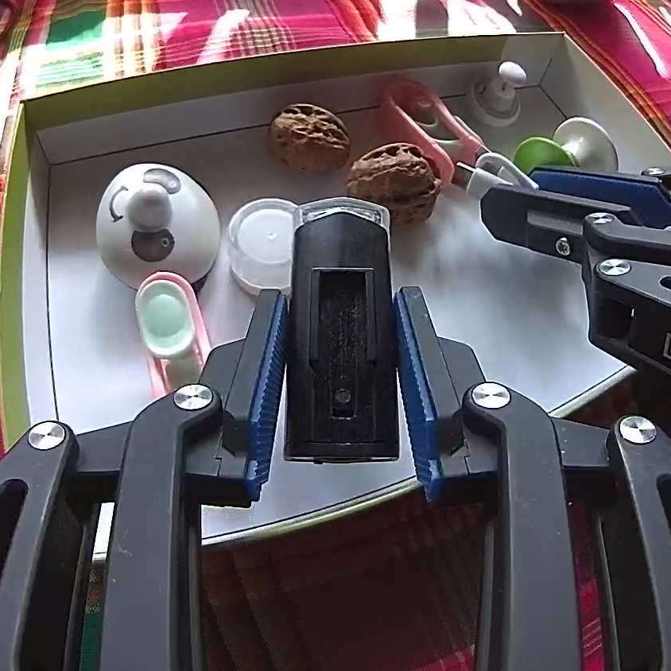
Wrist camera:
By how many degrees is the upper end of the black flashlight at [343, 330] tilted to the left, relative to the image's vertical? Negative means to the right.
2
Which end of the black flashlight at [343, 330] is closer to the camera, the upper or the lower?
lower
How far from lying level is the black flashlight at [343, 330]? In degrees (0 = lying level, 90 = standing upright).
6 degrees
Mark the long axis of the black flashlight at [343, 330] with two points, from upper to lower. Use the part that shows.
[337, 197] and [348, 462]
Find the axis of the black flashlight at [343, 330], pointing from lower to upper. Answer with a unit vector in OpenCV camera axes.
[-0.03, -0.96, 0.27]
